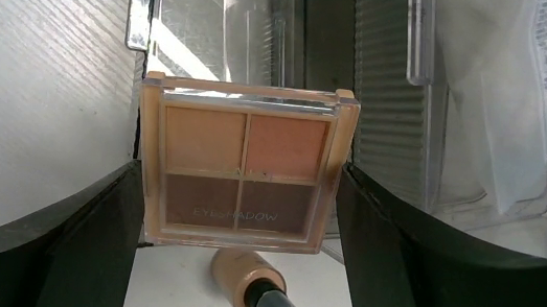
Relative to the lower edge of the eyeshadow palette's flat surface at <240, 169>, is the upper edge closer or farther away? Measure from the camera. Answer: closer
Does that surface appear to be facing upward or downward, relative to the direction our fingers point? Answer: up
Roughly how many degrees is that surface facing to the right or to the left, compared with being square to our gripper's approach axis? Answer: right by 1°
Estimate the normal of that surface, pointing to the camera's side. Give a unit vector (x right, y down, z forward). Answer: x=0.04, y=0.56, z=-0.83
